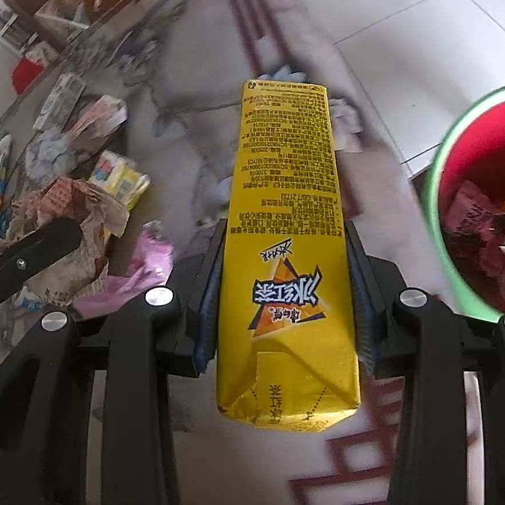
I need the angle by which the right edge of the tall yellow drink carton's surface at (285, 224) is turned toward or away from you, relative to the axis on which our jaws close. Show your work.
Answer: Normal (right, down, forward): [-0.04, -0.44, -0.90]
Line between the fingertips: [1.00, 0.02, -0.09]
Result: away by 2°
